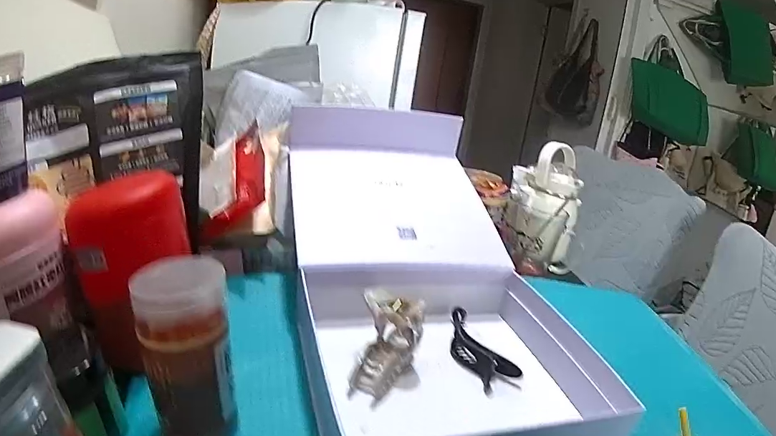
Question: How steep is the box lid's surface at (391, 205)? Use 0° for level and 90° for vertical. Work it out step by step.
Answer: Normal (right, down, forward): (0.19, -0.77, -0.61)
Up: (0.12, -0.95, -0.29)
Result: 22°

